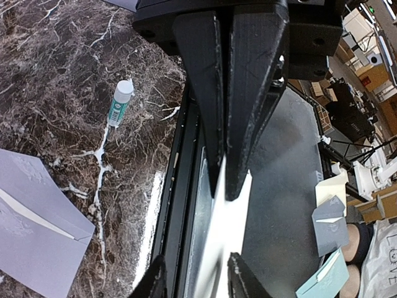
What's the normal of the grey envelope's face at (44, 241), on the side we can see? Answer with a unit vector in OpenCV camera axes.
x=0.49, y=-0.40, z=-0.77
